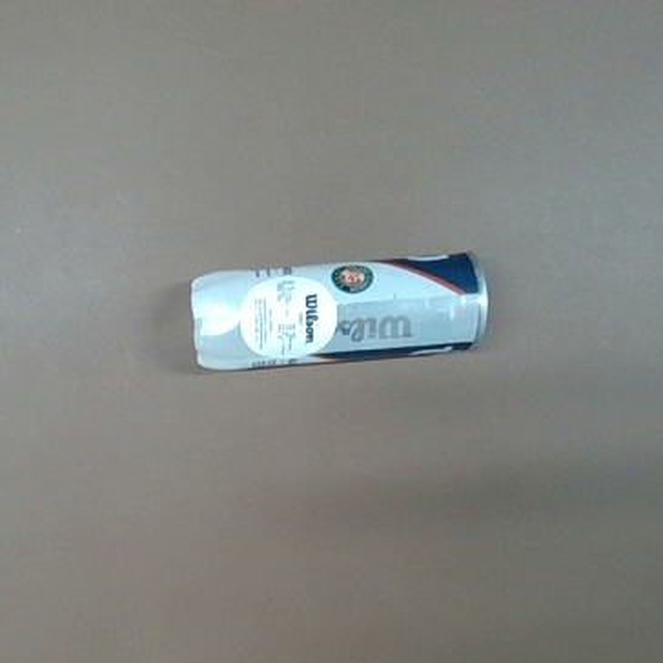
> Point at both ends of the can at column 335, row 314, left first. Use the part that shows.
column 193, row 327 and column 487, row 301
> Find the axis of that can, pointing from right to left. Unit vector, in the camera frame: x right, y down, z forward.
(-0.99, 0.07, -0.14)
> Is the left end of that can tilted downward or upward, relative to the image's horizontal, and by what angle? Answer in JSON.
{"direction": "down", "degrees": 5}
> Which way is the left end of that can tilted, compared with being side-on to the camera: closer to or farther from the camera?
Closer
